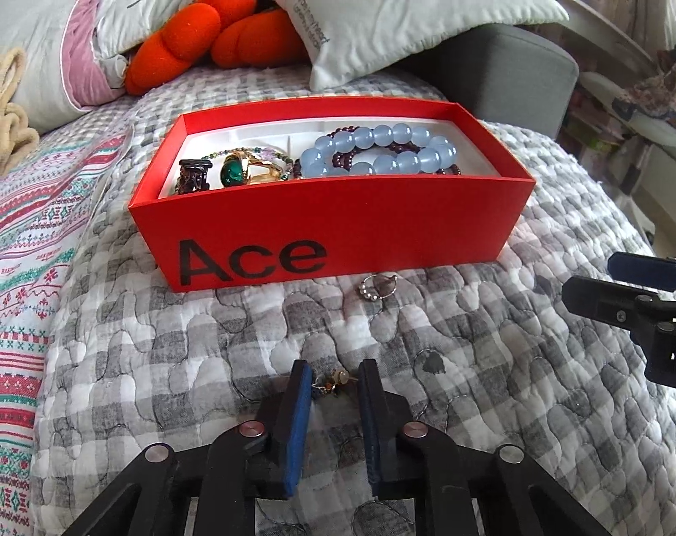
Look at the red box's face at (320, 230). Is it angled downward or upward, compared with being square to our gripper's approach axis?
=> Down.
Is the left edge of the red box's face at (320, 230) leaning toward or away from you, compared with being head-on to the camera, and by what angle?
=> Toward by 9 degrees.
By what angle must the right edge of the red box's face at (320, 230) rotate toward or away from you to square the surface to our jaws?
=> Turn it toward me by 8 degrees.
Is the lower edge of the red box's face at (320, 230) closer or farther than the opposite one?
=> Farther.
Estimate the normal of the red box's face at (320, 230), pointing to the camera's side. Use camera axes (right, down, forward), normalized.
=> x=0.15, y=0.76, z=-0.63
